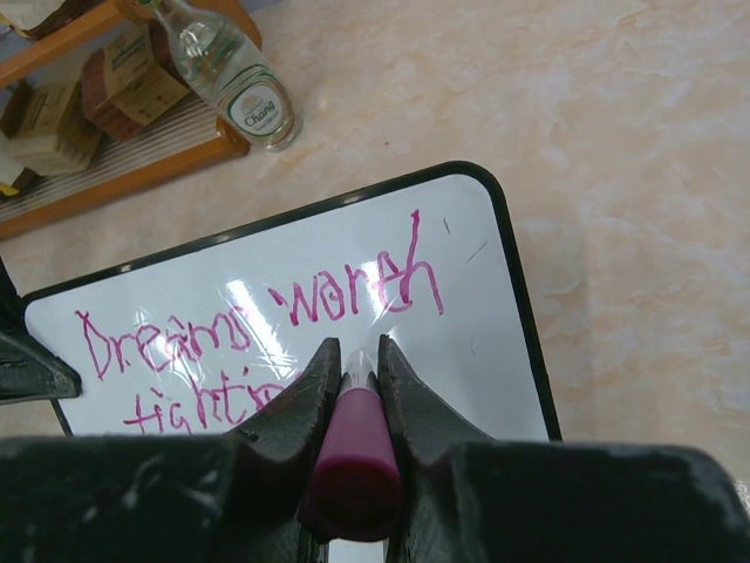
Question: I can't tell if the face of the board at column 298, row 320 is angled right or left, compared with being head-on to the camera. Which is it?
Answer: Left.

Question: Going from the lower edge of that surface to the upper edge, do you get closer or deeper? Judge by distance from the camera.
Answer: Closer.

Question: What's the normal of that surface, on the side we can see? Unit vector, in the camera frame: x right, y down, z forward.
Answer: x=-0.27, y=0.22, z=-0.94

